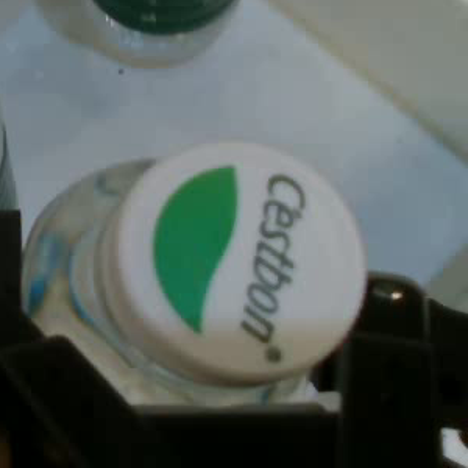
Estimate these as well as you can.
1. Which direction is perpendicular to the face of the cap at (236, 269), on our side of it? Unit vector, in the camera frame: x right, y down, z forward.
[0.17, -0.32, -0.93]
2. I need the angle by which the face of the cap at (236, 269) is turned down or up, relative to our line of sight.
17 deg up
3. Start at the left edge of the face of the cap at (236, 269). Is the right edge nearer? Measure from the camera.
no
